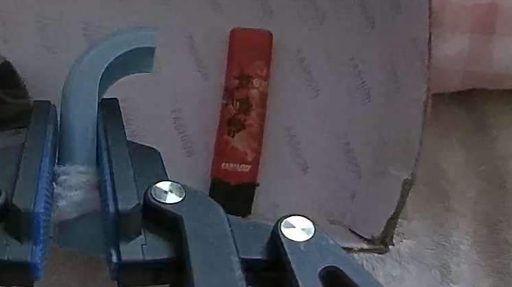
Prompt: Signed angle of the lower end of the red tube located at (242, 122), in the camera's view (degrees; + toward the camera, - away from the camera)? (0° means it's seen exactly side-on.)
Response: 4

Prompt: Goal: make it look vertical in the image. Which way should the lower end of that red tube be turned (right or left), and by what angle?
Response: turn it 9 deg right

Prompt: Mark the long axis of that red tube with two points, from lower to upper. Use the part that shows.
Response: (224, 214) and (254, 28)

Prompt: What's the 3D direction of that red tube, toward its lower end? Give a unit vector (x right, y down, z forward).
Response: x=-0.15, y=0.99, z=-0.02

